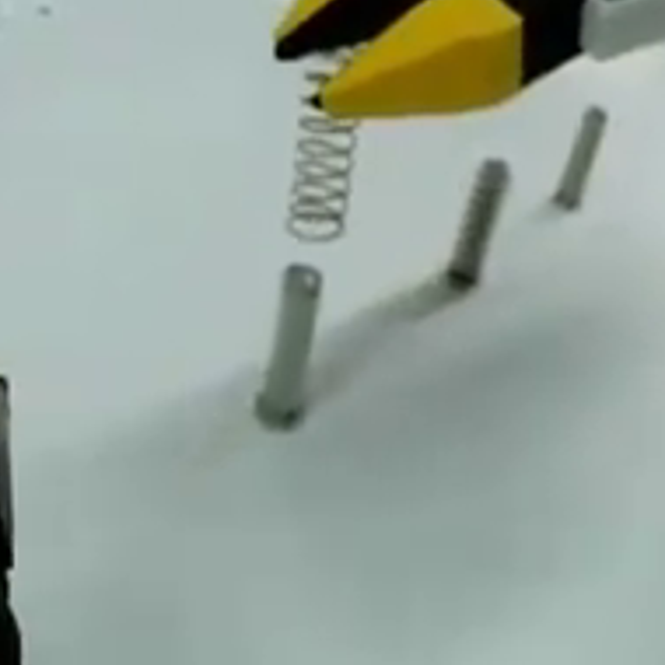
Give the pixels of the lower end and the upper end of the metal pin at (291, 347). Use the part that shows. (277, 427) and (307, 266)
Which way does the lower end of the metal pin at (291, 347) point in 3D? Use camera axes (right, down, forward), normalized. x=-0.17, y=0.74, z=0.65
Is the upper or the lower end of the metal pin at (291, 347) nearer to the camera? the upper end
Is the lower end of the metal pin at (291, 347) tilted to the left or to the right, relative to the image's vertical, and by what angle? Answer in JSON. {"direction": "left", "degrees": 10}
